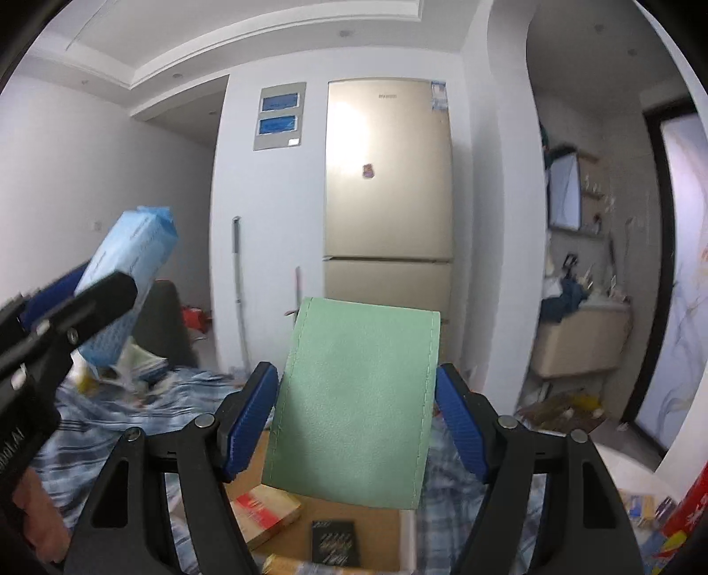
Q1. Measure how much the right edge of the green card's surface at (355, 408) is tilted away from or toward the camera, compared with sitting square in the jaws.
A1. Toward the camera by 1 degree

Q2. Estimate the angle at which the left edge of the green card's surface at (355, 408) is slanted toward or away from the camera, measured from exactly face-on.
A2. 0 degrees

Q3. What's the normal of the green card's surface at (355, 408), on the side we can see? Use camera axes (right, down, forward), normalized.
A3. (-0.01, -0.51, -0.86)

